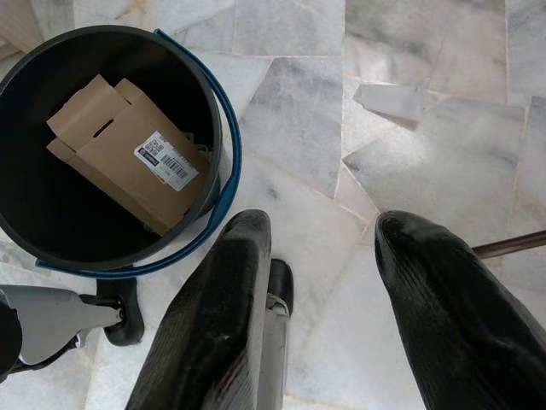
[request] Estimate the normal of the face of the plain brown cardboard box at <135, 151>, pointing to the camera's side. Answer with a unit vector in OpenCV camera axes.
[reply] (0.44, 0.36, -0.82)
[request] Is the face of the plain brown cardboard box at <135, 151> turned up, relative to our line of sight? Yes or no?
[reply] no
